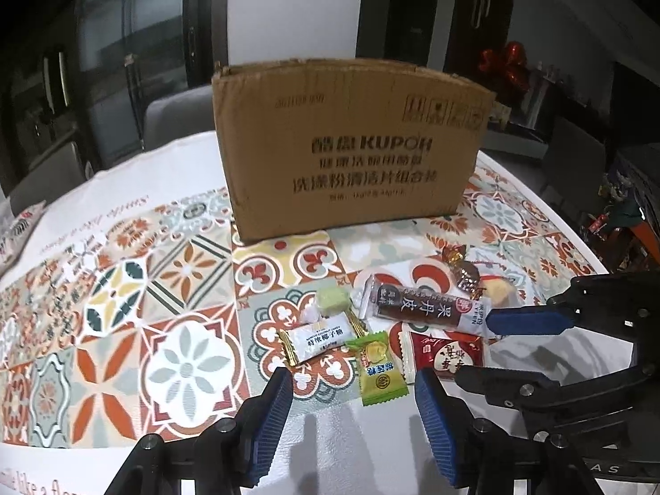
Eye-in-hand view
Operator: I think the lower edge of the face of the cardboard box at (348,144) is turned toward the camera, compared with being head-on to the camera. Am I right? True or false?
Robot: false
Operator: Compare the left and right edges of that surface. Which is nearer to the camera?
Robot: left
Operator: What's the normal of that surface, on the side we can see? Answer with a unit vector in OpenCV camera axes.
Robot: (0.25, 0.68, -0.69)
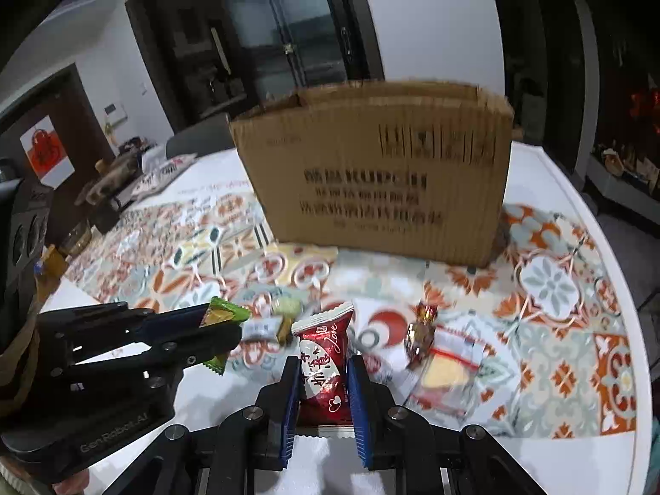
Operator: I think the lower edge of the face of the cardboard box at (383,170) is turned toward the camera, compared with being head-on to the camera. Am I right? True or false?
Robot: false
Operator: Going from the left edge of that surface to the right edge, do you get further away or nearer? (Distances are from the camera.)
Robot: nearer
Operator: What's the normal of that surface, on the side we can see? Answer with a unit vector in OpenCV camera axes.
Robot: (-0.35, 0.69, -0.63)
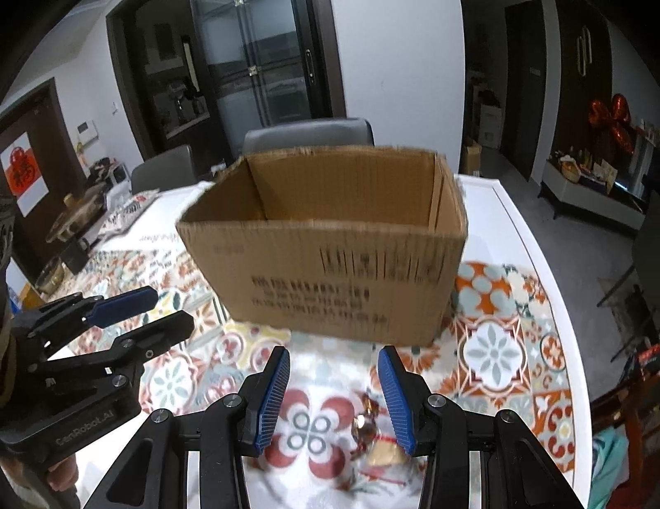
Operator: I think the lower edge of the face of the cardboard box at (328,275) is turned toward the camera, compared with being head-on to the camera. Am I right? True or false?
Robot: false
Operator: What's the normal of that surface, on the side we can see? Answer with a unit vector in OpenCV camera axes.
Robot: (-0.24, 0.69, -0.68)
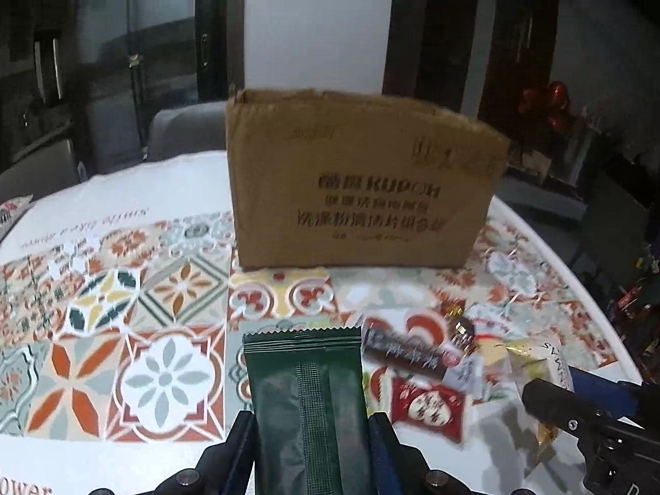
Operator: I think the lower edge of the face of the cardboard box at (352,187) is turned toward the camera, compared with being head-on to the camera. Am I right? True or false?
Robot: false
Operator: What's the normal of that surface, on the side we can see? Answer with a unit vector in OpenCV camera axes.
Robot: (0.14, 0.59, -0.80)
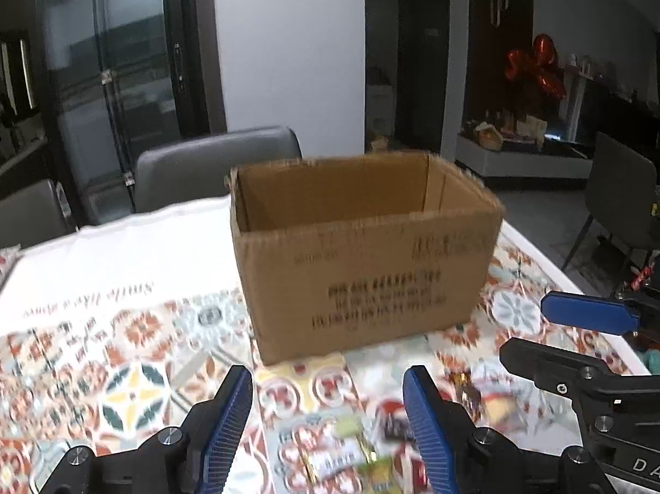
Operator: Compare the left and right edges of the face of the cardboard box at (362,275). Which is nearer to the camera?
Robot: left
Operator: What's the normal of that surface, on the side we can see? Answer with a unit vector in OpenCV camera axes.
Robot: (0.22, 0.57, -0.80)
